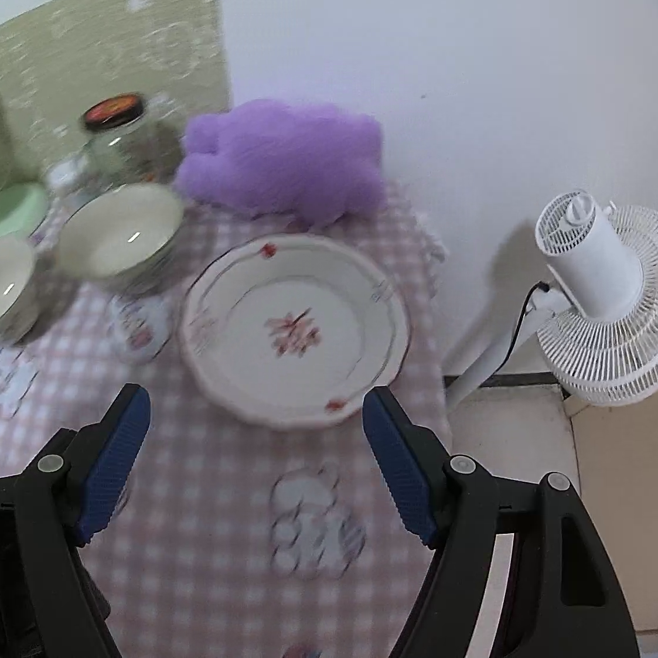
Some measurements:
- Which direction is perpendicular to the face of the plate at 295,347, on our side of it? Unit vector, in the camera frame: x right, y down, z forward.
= (0.07, -0.52, -0.85)
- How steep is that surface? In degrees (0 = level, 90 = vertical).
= 1°
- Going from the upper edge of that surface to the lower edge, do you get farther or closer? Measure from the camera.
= closer
